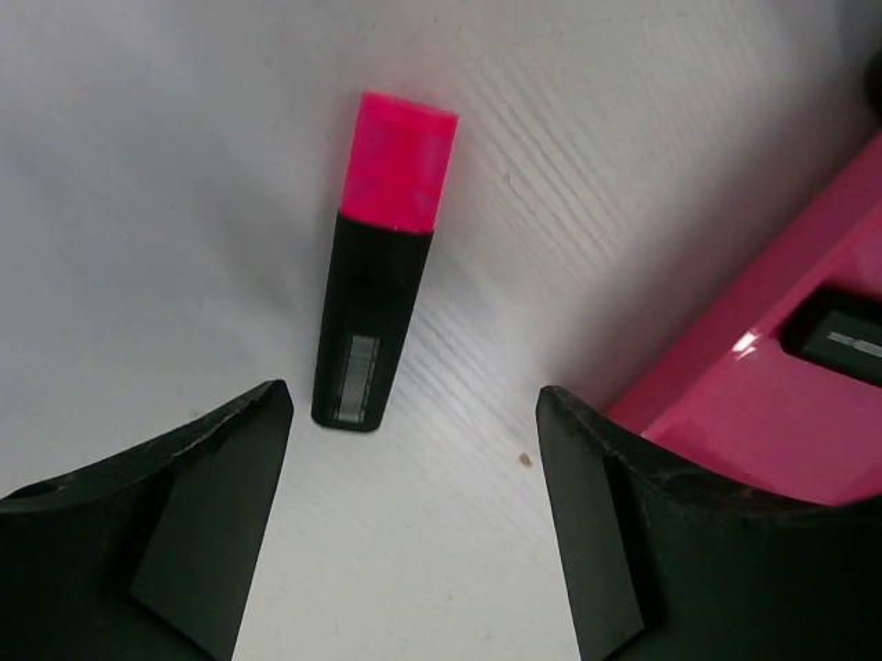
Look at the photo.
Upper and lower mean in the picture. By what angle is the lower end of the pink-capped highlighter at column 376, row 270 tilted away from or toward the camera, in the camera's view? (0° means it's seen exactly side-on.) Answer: away from the camera by 22°
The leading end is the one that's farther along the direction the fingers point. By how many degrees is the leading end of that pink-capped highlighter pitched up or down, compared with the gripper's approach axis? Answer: up by 66°
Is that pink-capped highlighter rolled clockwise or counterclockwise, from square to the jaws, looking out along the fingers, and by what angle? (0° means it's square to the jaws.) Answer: clockwise by 14°
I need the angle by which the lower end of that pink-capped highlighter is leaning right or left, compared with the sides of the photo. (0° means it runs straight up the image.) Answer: left by 11°
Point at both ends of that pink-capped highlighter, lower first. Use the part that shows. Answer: column 345, row 429 and column 409, row 101
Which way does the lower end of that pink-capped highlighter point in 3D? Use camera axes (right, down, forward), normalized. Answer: x=-0.23, y=0.88, z=0.42
